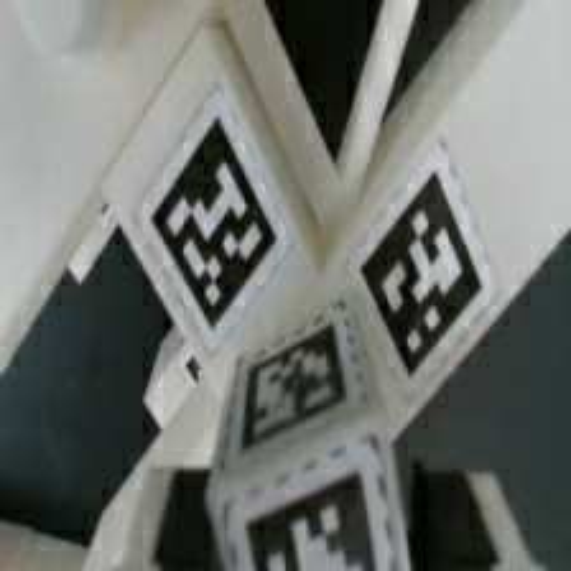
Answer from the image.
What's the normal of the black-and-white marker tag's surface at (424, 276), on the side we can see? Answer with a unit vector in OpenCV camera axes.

x=-0.01, y=0.33, z=-0.94

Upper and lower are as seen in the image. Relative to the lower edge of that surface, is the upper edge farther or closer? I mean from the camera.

Closer

